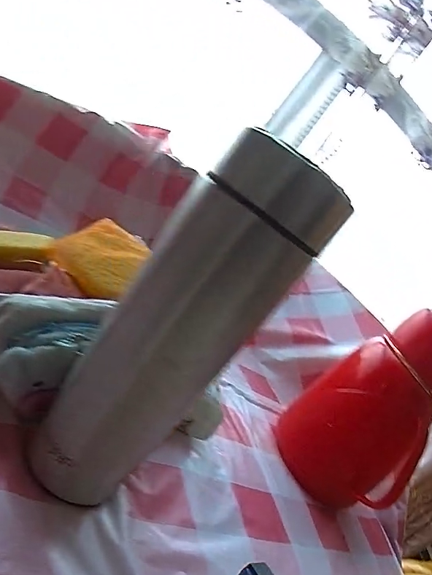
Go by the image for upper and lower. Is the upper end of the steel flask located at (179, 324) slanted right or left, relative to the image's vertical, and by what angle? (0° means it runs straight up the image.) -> Right by 36°.
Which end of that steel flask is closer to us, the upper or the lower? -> The upper end.
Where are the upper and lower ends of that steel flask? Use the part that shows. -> (301, 154) and (55, 497)
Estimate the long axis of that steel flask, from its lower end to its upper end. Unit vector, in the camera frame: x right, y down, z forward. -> (0.57, -0.79, -0.23)
